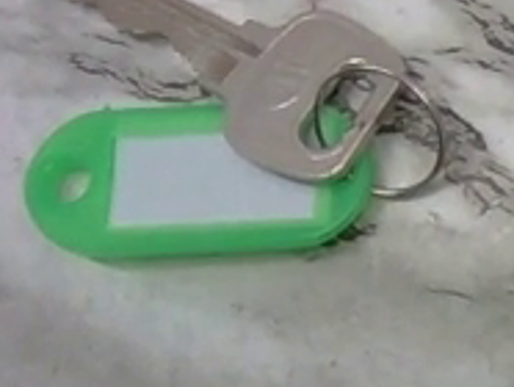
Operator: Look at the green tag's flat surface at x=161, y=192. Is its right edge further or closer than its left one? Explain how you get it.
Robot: Normal (right, down, forward): [-0.50, -0.32, -0.80]
Result: Closer
